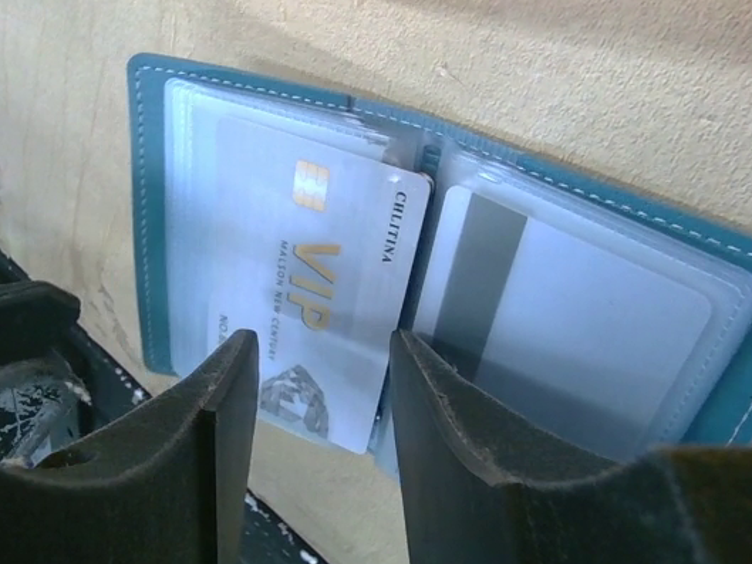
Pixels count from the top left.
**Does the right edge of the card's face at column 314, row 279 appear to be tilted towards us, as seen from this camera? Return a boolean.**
true

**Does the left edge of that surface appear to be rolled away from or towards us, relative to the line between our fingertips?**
away

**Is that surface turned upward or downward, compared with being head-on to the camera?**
down

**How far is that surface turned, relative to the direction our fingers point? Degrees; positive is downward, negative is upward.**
-24

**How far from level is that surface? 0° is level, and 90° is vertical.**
11 degrees

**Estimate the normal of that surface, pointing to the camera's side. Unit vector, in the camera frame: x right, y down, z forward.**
(-0.43, 0.40, -0.81)

